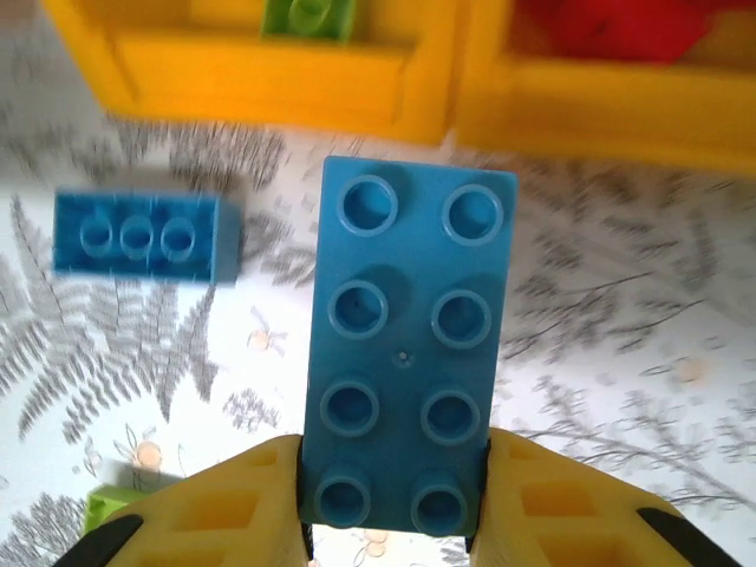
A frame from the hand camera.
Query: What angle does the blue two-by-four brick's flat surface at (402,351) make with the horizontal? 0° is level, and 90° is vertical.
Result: 10°
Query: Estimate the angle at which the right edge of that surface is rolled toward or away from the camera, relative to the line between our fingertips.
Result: 0°
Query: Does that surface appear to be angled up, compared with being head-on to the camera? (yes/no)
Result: no
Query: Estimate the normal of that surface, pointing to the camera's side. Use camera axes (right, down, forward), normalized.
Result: (-0.01, 0.14, -0.99)
